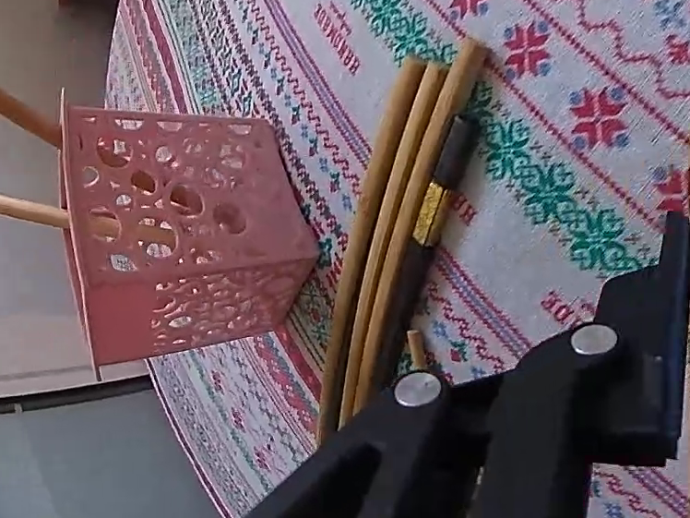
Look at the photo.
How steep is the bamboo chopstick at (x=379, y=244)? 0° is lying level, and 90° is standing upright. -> 0 degrees.
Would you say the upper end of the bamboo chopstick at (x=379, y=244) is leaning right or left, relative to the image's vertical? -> Right.
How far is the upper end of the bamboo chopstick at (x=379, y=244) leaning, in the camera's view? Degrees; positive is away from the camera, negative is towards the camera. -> -36
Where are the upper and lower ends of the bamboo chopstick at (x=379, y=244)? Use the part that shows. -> (x=437, y=64) and (x=343, y=427)
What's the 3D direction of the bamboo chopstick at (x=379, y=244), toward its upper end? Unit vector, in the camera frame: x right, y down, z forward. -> (0.22, -0.80, -0.57)
